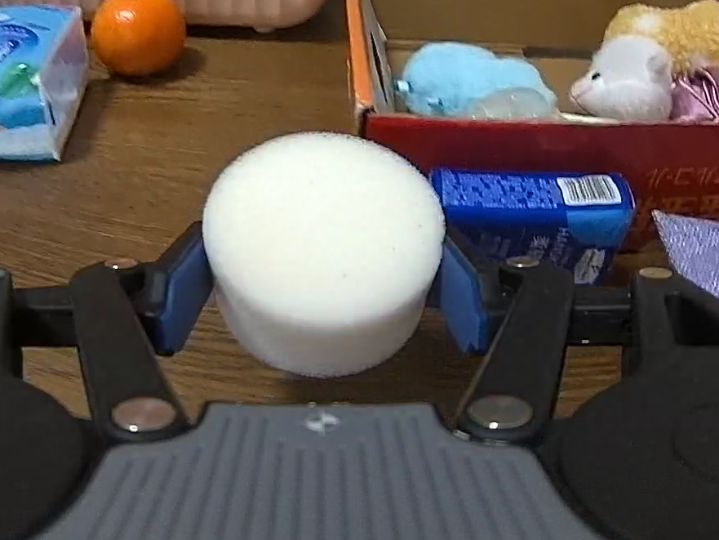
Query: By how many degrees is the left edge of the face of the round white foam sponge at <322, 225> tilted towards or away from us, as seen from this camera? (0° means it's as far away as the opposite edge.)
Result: Towards by 4°.
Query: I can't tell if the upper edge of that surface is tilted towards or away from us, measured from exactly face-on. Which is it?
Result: Away.
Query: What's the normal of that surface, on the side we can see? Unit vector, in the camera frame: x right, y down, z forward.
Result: x=0.10, y=-0.51, z=-0.86
